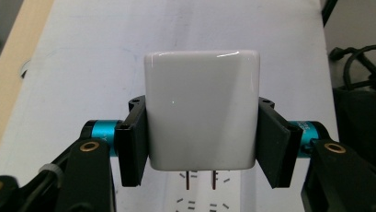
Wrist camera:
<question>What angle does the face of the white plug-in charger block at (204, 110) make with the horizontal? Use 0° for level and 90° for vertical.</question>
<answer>32°.</answer>
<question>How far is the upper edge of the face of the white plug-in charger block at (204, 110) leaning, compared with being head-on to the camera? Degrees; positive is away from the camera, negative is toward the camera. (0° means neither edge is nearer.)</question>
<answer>-13</answer>
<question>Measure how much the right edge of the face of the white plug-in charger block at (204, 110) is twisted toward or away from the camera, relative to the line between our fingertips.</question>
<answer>Toward by 1°.</answer>
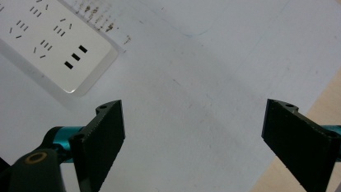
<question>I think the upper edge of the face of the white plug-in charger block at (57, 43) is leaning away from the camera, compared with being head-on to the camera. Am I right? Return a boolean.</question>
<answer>True</answer>
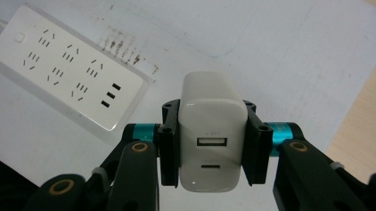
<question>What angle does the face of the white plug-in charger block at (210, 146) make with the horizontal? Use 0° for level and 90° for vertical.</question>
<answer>23°.</answer>
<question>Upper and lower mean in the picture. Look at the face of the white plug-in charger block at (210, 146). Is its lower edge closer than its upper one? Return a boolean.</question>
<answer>False</answer>
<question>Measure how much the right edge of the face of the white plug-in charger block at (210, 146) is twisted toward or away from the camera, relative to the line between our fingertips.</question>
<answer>0°.</answer>
